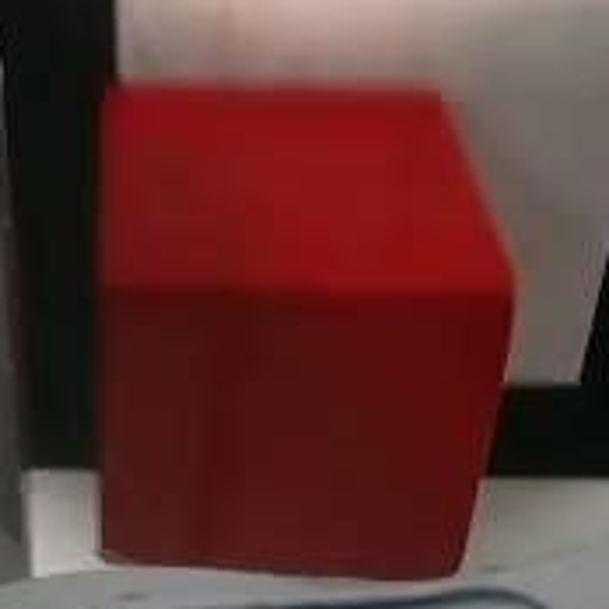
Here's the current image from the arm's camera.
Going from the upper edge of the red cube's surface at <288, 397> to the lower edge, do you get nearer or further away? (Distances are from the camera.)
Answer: further away
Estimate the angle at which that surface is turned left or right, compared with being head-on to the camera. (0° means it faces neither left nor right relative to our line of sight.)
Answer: right by 5 deg
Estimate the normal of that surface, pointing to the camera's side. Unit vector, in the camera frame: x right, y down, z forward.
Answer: (0.09, 0.52, -0.85)
